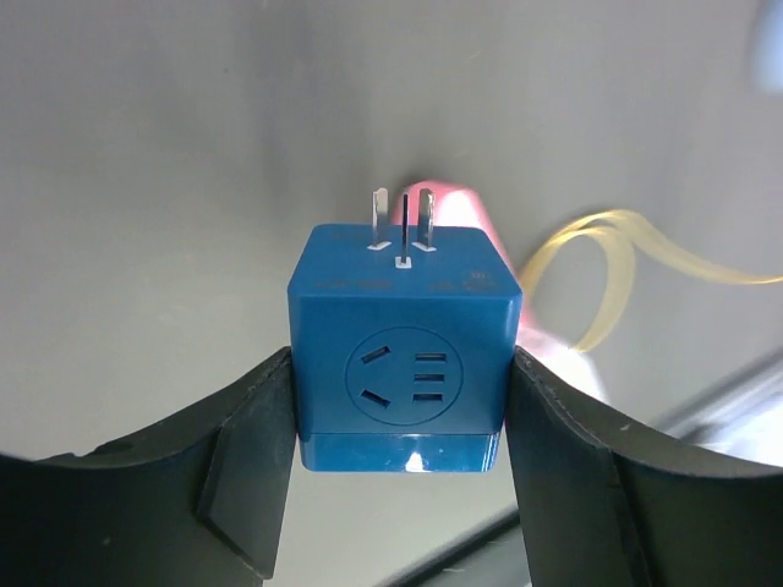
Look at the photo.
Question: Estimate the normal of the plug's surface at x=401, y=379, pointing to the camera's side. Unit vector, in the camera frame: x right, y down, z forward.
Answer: x=0.02, y=0.44, z=-0.90

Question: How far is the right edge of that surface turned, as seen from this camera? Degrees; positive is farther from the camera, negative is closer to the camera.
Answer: 3

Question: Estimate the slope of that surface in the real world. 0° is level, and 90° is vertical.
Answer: 25 deg

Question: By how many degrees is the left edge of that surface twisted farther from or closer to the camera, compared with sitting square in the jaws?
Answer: closer by 3 deg

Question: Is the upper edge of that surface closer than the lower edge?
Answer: yes

